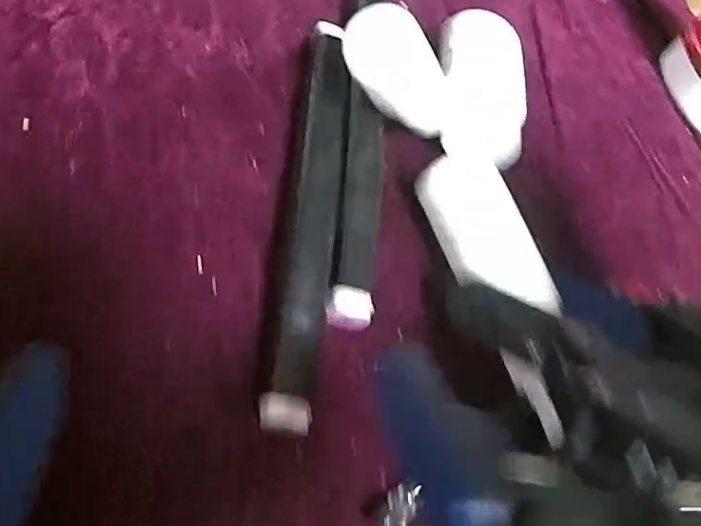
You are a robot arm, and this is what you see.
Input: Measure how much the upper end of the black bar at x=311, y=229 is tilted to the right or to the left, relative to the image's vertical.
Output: To the right by 7°
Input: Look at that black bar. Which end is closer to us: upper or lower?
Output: The lower end
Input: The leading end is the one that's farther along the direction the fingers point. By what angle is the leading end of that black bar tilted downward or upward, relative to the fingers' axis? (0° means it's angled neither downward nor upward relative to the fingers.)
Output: Upward by 44°
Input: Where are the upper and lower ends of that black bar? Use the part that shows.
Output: x=331, y=22 and x=283, y=434
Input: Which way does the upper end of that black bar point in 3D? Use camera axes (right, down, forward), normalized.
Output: x=0.07, y=-0.90, z=0.43
